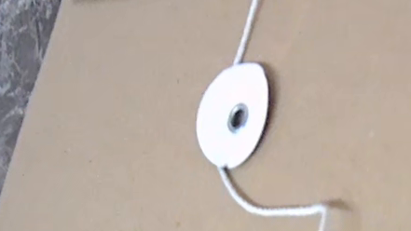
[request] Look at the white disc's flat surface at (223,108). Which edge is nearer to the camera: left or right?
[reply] right
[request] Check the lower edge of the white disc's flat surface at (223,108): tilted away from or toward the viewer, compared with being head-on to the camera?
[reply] toward
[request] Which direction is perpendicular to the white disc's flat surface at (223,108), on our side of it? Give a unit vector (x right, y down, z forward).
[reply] (-0.76, -0.39, -0.51)
